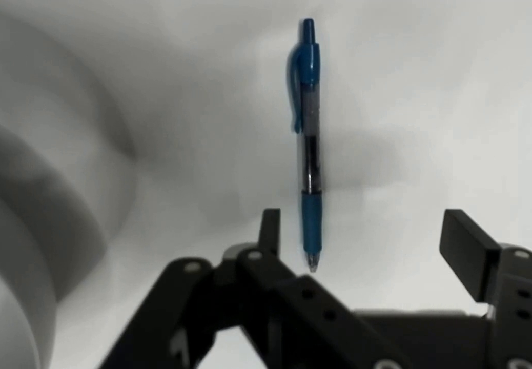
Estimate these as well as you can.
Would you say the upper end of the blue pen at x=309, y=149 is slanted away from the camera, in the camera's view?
Nope
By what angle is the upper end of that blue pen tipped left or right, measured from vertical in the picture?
Left by 3°
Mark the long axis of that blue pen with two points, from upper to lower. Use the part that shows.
x=303, y=19 and x=315, y=271
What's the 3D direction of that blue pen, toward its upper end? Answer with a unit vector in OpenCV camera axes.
[-0.09, -0.93, -0.37]
